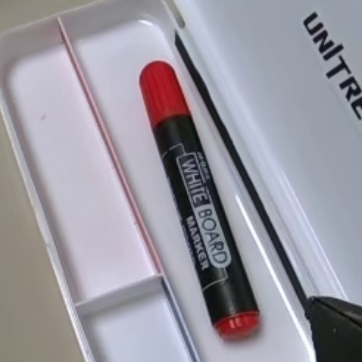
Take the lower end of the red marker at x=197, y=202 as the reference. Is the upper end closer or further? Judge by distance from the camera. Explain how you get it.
Ends: upper x=154, y=61; lower x=238, y=338
Axis, lower to upper (right, down, forward): (-0.26, -0.85, 0.45)
Result: further
